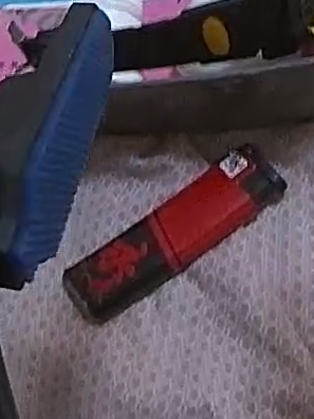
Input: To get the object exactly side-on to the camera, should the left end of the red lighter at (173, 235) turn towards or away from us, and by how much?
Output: turn it towards us by 1 deg
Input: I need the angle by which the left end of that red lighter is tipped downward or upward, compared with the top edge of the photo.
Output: down by 37 deg
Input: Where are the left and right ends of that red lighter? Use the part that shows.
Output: (75, 305) and (267, 160)
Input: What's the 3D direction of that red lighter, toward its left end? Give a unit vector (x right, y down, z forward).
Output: x=-0.78, y=0.62, z=0.01
